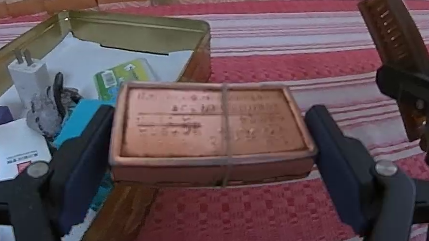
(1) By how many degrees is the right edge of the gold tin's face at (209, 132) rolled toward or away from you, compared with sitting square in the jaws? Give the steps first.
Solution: Normal (right, down, forward): x=0.10, y=-0.63, z=-0.77
Line between the fingertips: x=1.00, y=0.00, z=0.03
Result: Away by 5 degrees
